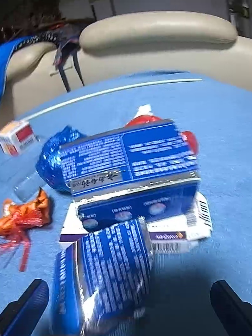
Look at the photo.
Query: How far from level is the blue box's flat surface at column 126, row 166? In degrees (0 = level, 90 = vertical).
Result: 18°
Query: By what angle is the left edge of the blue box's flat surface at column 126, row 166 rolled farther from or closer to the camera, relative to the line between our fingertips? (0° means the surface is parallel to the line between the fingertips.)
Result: farther by 5°
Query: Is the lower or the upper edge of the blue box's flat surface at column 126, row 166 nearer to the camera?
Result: lower
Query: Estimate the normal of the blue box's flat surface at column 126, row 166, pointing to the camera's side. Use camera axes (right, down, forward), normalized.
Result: [-0.08, -0.55, -0.83]
